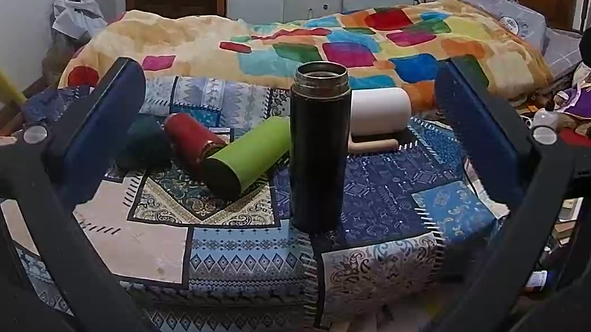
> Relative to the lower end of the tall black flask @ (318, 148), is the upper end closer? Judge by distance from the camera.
Yes
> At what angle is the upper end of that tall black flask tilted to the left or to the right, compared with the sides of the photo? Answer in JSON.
{"direction": "right", "degrees": 4}
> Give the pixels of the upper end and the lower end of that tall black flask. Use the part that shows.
(324, 61) and (311, 232)
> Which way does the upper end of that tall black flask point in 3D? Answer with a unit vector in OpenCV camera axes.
x=0.04, y=-0.83, z=-0.55
